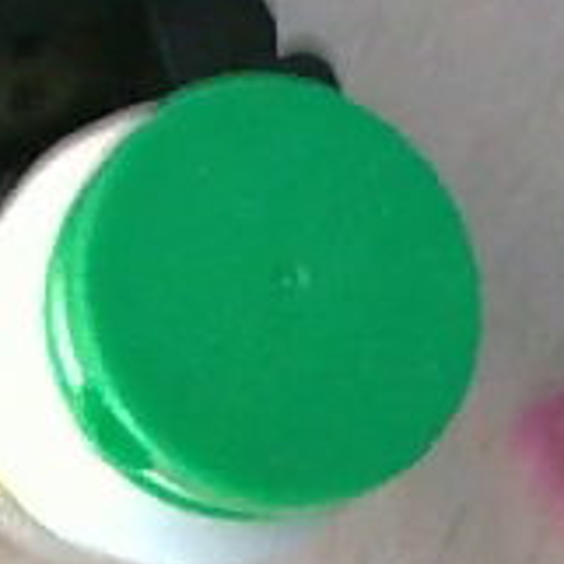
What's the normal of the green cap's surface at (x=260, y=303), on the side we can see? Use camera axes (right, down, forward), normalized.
[0.28, -0.15, -0.95]
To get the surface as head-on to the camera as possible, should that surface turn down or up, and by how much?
turn it 8° down
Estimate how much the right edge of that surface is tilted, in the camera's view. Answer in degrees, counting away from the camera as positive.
15
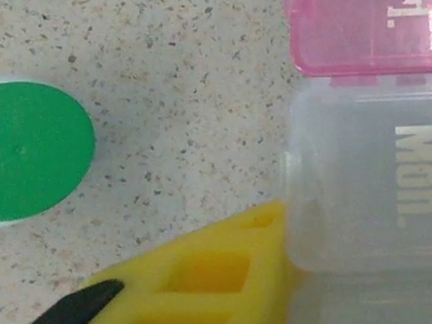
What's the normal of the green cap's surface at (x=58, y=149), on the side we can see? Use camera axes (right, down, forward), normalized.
[0.46, 0.04, -0.89]
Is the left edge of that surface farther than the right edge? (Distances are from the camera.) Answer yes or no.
no
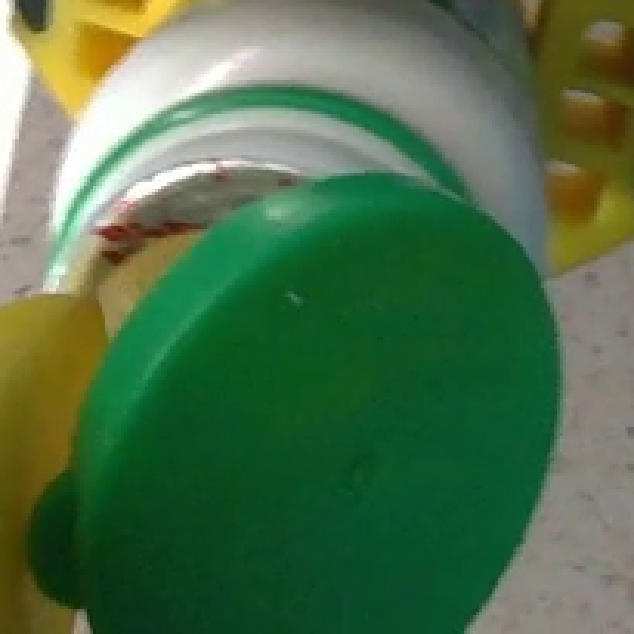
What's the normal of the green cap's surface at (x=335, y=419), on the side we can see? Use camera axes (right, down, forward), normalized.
[0.44, 0.47, -0.77]
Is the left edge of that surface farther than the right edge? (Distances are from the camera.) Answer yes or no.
no
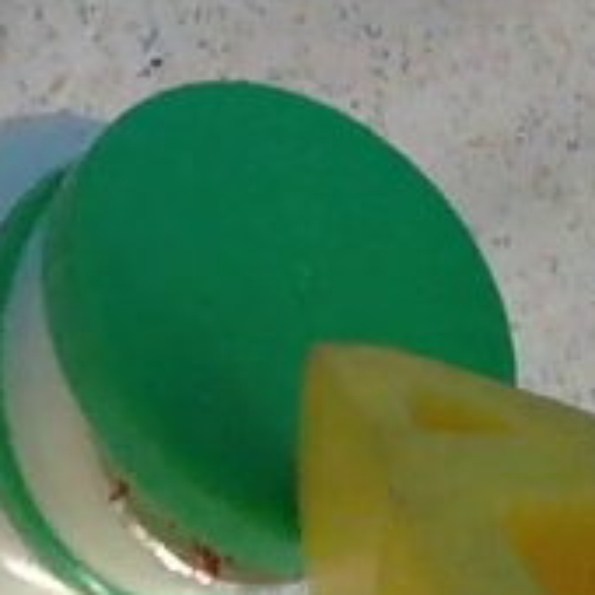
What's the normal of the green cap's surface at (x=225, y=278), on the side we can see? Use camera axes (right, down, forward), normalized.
[0.53, -0.40, -0.75]
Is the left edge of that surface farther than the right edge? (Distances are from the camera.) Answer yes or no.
no
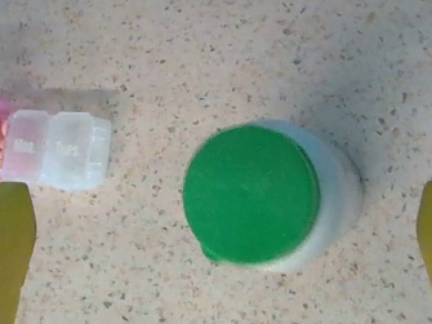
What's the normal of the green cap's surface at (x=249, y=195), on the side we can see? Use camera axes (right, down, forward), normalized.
[-0.38, -0.03, -0.92]
